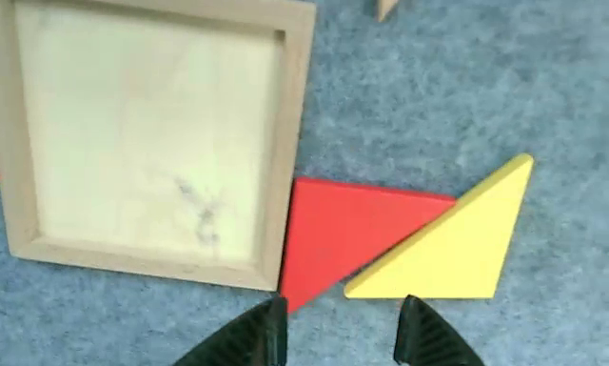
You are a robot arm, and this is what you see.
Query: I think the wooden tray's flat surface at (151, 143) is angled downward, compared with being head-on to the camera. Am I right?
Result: yes
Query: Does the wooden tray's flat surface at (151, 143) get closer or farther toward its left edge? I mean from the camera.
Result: farther
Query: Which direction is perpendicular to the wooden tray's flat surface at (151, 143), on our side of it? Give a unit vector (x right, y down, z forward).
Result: (-0.13, 0.29, -0.95)
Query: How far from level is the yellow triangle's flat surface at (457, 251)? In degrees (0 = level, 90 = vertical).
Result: 2 deg
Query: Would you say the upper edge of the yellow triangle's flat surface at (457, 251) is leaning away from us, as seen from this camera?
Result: no
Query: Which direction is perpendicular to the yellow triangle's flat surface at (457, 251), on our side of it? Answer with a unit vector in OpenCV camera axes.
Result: (-0.03, 0.31, -0.95)
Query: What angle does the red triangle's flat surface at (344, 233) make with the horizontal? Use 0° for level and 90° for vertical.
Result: 2 deg
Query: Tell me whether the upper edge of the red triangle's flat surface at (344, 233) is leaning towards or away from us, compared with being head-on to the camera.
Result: towards us
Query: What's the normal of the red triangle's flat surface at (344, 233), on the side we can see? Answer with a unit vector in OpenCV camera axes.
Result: (-0.06, 0.31, -0.95)
